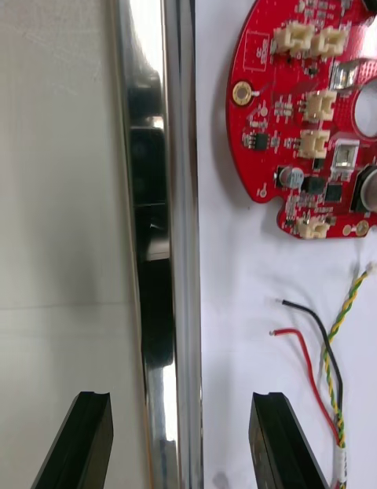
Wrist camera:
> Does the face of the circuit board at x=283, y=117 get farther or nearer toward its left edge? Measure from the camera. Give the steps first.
Normal (right, down, forward): (0.13, 0.26, -0.96)
Result: nearer
